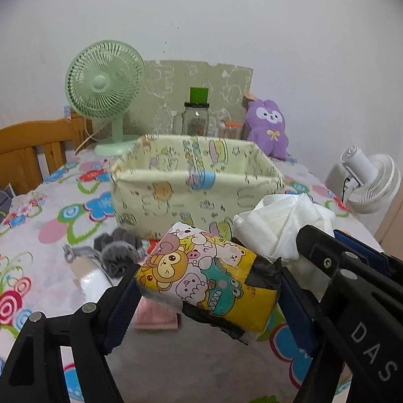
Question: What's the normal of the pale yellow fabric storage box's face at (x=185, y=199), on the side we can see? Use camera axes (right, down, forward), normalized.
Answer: (0.06, 0.55, -0.83)

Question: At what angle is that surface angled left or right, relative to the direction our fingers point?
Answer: right by 5 degrees

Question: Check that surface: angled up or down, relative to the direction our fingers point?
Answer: down

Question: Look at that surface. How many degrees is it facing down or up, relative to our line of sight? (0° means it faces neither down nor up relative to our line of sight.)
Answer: down by 33 degrees

